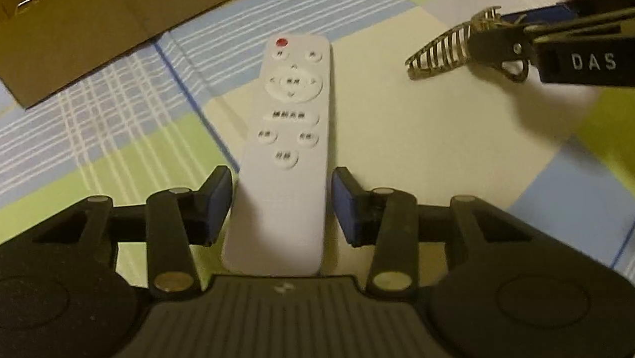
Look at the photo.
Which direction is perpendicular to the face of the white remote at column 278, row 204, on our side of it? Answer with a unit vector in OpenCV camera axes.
x=0.05, y=-0.52, z=-0.85
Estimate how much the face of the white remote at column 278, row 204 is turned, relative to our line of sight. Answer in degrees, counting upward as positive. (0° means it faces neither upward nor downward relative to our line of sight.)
27
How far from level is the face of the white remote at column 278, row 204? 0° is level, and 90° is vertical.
6 degrees
